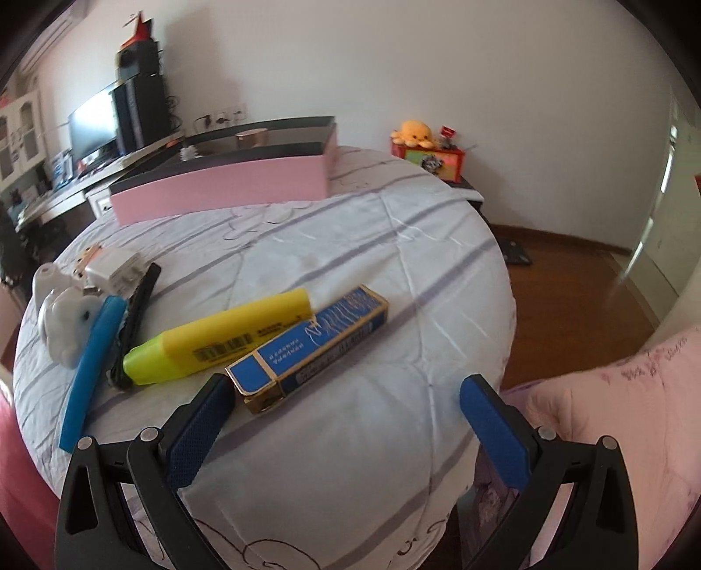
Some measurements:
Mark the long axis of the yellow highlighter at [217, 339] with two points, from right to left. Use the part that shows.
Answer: [310, 302] and [126, 376]
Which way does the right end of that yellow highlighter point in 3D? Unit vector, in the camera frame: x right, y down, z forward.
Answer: (0.89, -0.34, 0.31)
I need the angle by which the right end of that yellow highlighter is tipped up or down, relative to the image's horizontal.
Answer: 22° up
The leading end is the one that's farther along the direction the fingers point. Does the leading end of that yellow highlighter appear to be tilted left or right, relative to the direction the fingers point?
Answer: right
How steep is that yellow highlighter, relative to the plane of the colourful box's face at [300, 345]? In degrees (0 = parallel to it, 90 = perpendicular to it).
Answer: 5°
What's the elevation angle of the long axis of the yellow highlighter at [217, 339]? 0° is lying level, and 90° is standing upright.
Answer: 3°
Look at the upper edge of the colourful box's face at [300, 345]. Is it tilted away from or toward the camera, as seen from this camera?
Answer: away from the camera
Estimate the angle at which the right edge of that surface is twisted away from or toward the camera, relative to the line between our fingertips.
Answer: 2° away from the camera
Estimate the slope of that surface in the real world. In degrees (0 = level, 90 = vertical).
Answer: 3°
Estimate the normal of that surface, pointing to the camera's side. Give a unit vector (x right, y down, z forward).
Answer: (0.06, -0.74, -0.68)
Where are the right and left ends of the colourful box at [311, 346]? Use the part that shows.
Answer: [382, 295] and [240, 396]
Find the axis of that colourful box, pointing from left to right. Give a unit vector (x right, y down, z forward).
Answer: (0.71, -0.46, 0.53)
